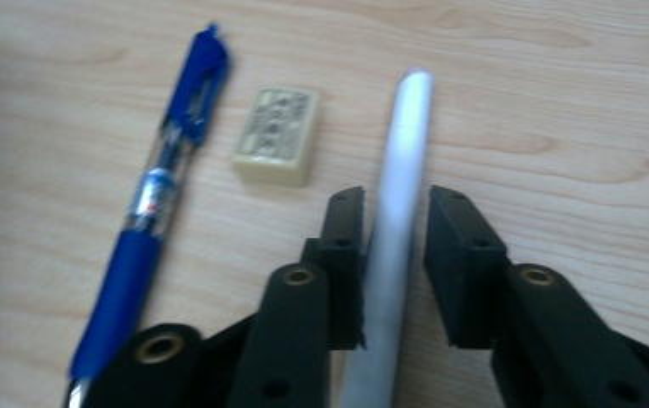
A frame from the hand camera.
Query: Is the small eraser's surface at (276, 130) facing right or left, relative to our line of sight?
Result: left
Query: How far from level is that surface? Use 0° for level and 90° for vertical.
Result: 1°
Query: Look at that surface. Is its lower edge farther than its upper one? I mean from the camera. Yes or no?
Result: no
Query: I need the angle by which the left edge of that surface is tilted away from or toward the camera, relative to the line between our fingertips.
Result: away by 1°
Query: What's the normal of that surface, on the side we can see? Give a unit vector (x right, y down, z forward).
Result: (-0.09, -0.45, -0.89)
